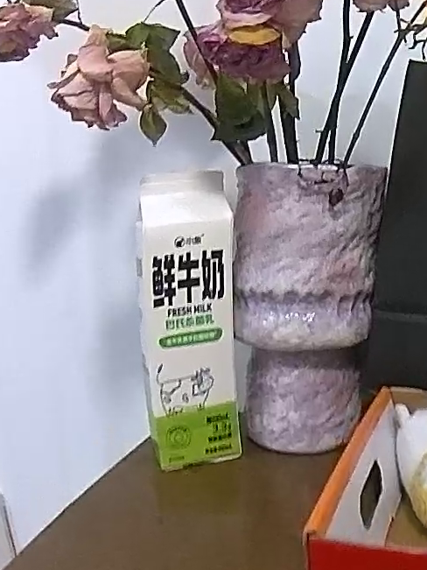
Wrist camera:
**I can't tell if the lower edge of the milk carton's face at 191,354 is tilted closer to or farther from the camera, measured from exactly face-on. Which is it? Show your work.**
Normal (right, down, forward): x=0.19, y=0.13, z=-0.97
Result: Farther.

